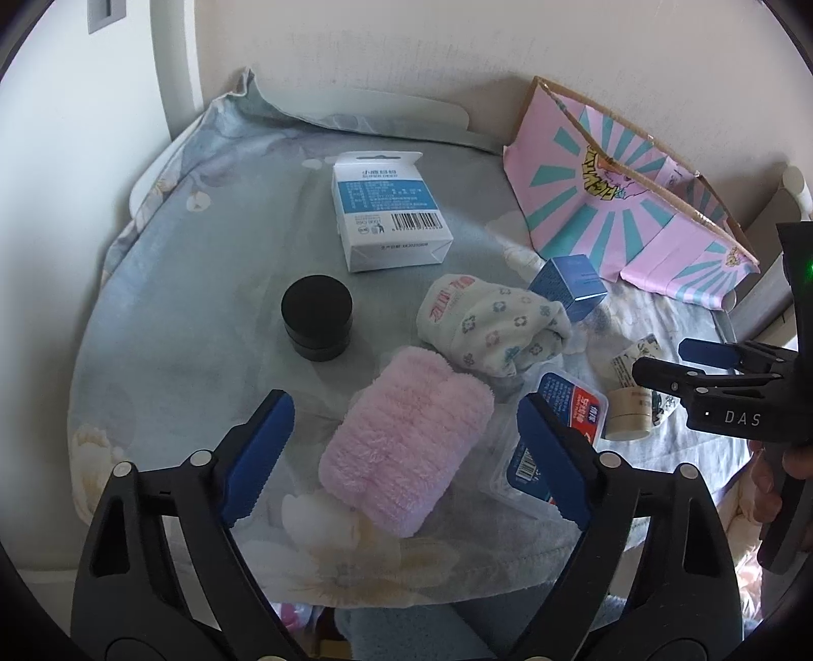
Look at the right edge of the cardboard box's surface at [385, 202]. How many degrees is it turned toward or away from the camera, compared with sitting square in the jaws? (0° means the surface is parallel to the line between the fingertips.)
away from the camera by 13 degrees
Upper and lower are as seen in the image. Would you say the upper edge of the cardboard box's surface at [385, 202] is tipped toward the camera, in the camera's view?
nope
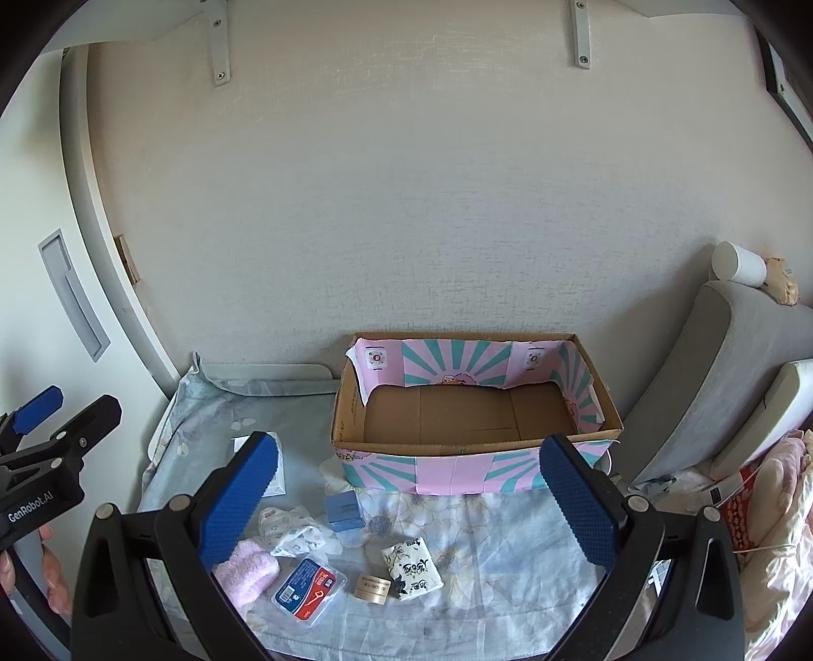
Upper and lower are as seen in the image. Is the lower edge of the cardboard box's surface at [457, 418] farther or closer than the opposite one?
closer
